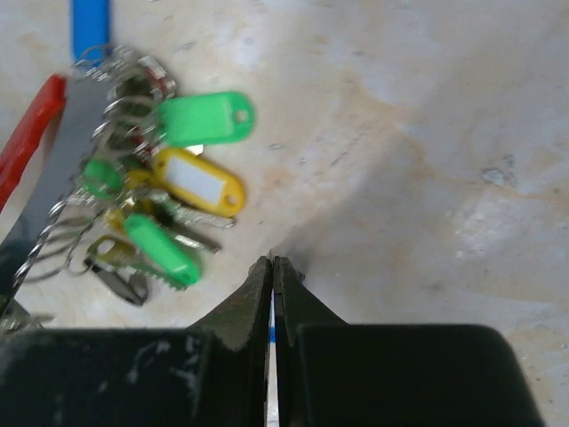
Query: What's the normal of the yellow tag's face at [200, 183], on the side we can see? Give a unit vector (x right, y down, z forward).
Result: (-0.29, 0.36, -0.89)
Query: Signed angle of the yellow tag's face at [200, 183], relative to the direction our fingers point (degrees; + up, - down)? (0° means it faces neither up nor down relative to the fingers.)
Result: 28
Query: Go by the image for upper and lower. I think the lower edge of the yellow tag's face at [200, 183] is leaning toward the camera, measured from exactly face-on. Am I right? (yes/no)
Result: no
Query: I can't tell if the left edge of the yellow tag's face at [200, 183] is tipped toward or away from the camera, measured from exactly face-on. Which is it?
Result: away
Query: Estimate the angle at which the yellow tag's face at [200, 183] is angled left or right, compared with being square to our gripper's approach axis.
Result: left by 20 deg
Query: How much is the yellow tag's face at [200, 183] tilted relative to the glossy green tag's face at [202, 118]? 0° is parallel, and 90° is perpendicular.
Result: 6 deg
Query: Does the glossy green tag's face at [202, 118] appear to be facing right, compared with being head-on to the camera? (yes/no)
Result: no
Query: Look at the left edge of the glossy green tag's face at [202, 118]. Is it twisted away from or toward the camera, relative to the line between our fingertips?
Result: away
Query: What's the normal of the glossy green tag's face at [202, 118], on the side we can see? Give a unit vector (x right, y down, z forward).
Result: (-0.26, 0.26, -0.93)
